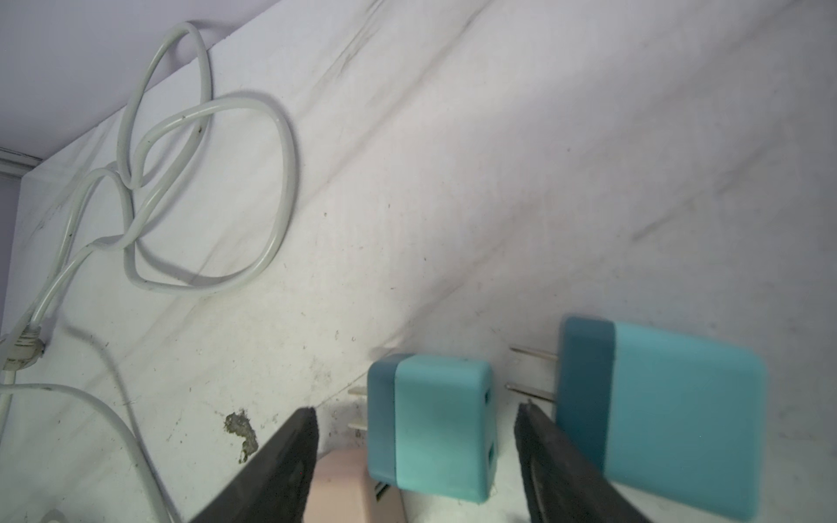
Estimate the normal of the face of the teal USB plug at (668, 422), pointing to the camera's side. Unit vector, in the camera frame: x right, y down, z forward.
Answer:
[-0.34, -0.07, -0.94]
